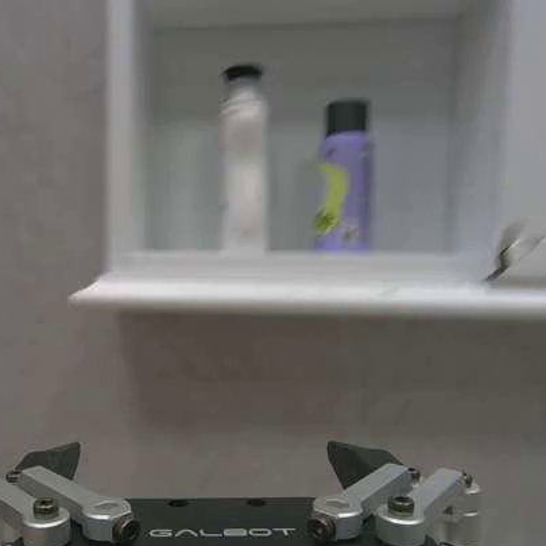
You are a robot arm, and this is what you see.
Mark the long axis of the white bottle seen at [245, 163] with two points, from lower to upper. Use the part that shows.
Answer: [248, 254] and [243, 65]
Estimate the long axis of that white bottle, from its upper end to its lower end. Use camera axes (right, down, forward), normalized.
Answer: (0.03, 1.00, -0.02)
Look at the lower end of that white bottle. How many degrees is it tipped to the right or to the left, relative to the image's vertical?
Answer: 2° to the right
